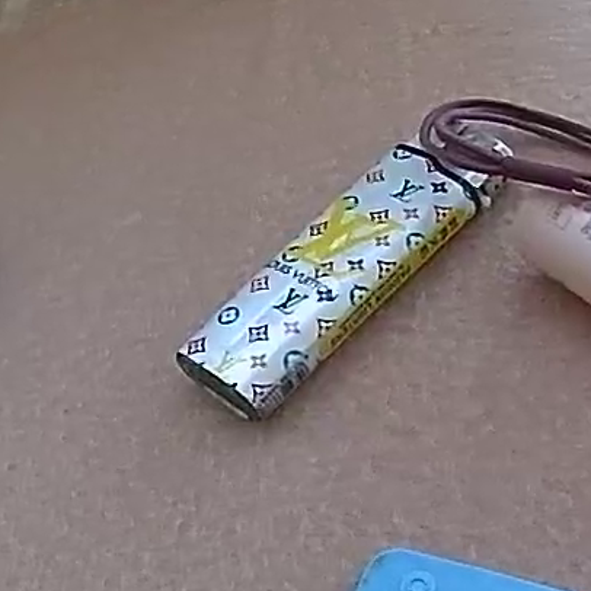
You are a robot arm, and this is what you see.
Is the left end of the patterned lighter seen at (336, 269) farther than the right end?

nope

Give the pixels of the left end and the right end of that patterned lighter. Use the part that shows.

(209, 394) and (465, 148)

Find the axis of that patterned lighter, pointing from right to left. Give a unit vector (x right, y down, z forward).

x=-0.66, y=0.67, z=-0.33

